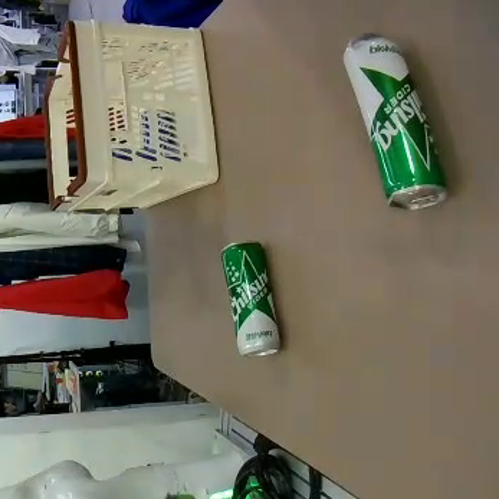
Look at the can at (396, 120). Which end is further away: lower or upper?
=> Upper
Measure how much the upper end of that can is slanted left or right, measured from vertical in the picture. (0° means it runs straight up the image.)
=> 20 deg left
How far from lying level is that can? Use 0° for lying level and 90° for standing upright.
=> 2 deg
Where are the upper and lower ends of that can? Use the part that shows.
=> (361, 35) and (422, 208)
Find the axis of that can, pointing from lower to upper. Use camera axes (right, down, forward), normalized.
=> [-0.17, -0.96, 0.21]
